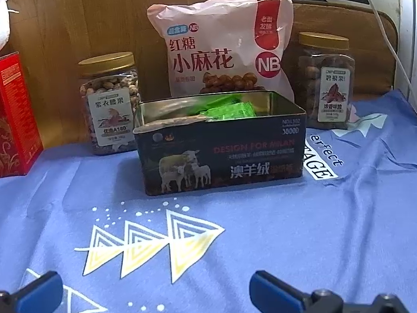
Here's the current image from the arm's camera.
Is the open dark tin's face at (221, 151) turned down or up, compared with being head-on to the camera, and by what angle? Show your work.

Normal (right, down, forward): [0.18, 0.43, -0.89]
Result: down by 25 degrees

